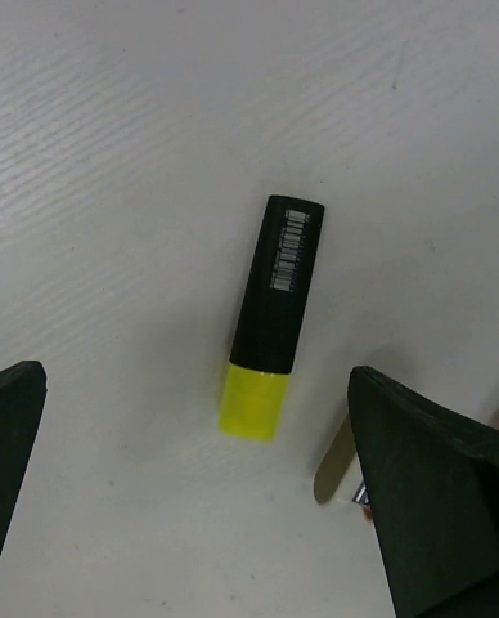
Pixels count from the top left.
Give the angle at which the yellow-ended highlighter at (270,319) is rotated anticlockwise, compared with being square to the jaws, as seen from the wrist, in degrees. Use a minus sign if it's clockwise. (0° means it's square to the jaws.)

-14

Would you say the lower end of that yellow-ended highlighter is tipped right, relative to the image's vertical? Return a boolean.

false

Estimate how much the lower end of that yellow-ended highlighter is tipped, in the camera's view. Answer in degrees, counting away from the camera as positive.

9

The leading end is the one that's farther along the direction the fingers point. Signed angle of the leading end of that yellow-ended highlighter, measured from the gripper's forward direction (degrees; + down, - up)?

-50

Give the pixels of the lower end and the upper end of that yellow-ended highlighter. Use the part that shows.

(243,437) and (297,199)

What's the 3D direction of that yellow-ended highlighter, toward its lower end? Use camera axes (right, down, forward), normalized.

[-0.21, 0.97, 0.15]

